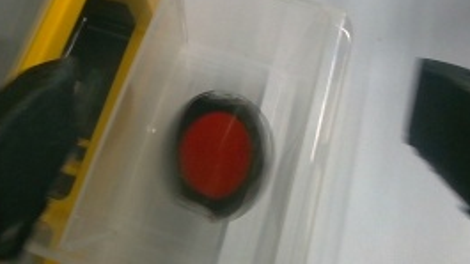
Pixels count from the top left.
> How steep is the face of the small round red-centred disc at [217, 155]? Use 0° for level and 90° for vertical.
2 degrees
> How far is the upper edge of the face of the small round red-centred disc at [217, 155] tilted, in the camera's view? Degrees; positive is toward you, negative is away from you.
-4
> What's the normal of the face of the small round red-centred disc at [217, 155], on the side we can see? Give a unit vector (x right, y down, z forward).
x=0.02, y=-0.13, z=-0.99
